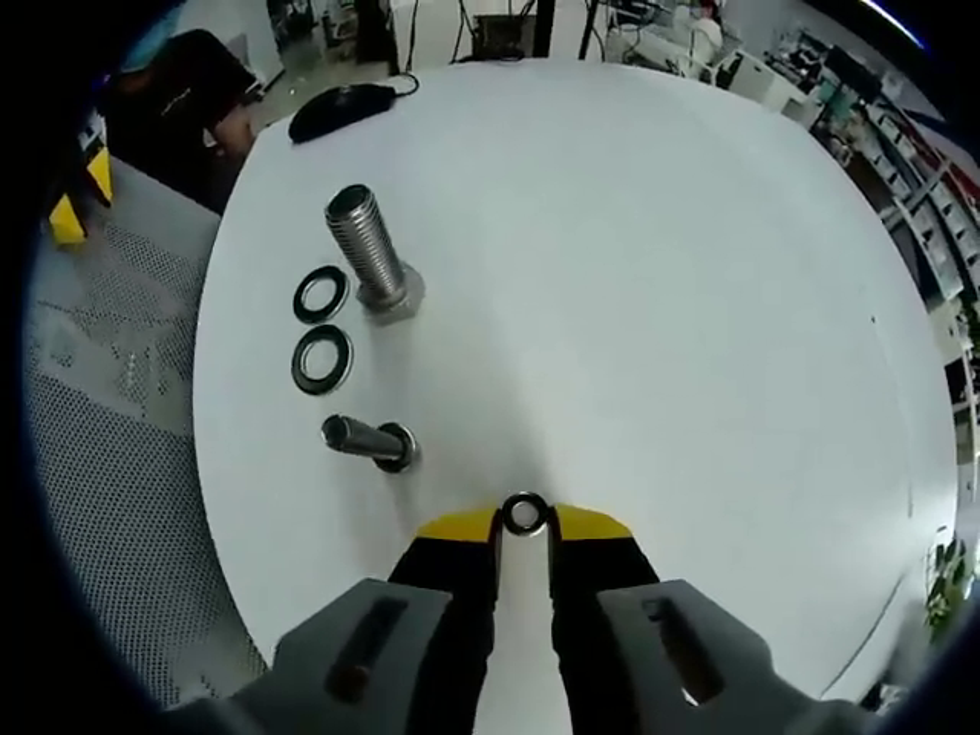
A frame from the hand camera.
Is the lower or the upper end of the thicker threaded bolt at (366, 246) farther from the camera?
lower
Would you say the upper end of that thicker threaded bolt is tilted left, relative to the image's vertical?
yes
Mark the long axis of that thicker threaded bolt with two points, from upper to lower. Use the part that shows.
(341, 190) and (394, 301)
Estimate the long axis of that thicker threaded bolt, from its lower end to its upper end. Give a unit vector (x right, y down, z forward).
[-0.03, -0.37, -0.93]
